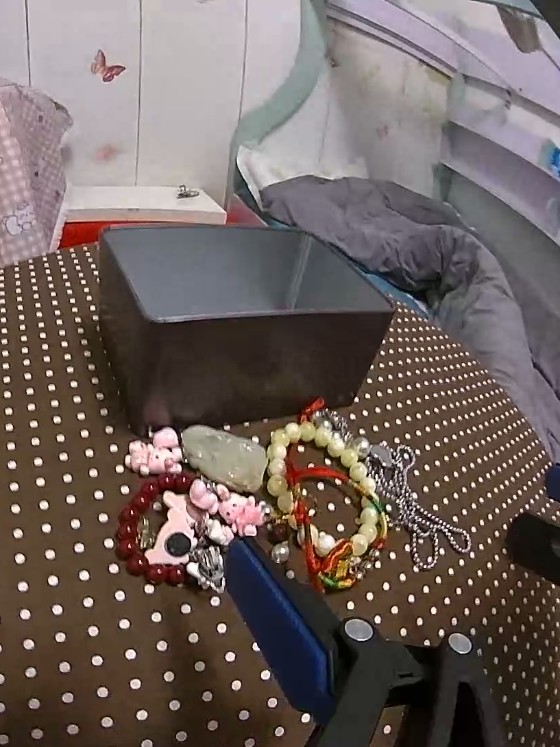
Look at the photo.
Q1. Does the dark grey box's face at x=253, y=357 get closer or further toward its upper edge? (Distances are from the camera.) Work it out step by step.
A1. Normal (right, down, forward): x=0.46, y=0.66, z=-0.59
Result: closer

